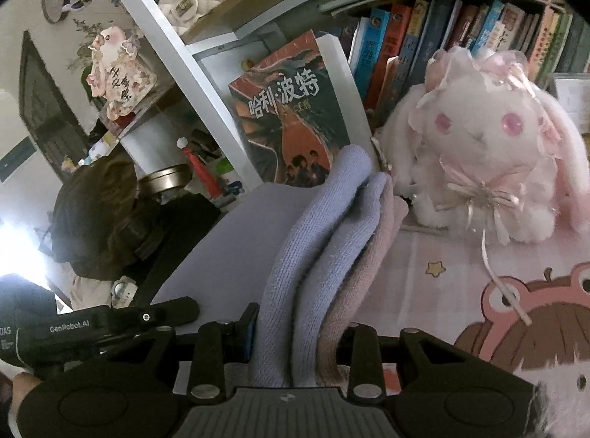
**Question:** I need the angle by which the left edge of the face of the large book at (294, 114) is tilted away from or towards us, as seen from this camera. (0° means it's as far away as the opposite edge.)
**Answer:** Away from us by 44°.

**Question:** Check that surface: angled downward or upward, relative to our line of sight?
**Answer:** Downward.

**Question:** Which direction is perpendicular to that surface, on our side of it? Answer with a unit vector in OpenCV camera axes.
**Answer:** (-0.68, 0.42, -0.59)

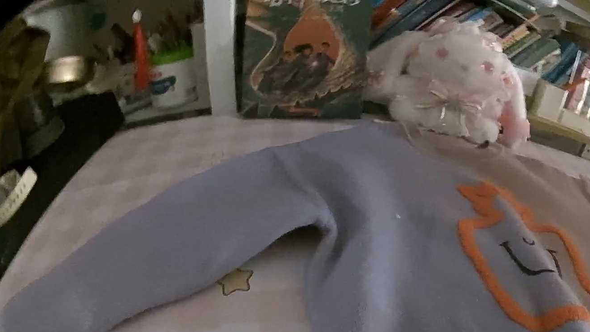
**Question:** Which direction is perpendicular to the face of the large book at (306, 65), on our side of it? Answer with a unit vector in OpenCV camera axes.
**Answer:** (-0.24, 0.21, -0.95)

